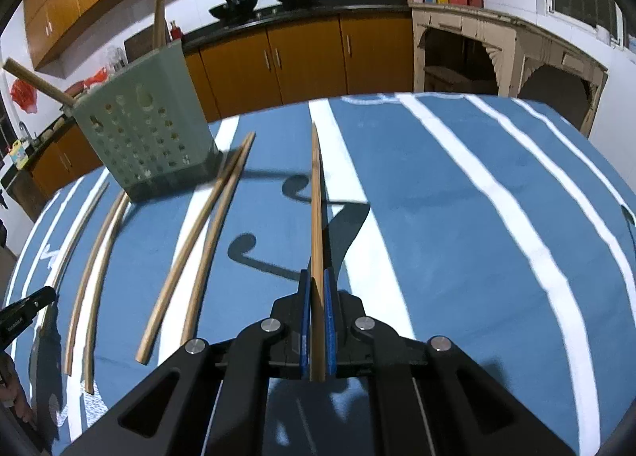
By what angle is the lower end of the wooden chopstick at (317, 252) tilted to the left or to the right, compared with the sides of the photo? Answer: 1° right.
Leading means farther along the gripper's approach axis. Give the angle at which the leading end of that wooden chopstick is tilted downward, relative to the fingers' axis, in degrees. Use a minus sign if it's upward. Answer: -28
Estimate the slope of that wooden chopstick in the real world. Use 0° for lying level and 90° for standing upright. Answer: 5°.
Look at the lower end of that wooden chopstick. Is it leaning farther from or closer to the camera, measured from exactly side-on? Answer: Closer.
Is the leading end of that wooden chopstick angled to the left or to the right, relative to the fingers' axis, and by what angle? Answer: 1° left.
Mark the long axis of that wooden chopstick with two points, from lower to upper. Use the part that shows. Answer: (318, 381) and (316, 123)
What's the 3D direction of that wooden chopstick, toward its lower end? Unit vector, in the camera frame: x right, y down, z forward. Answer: [0.01, 0.72, -0.70]
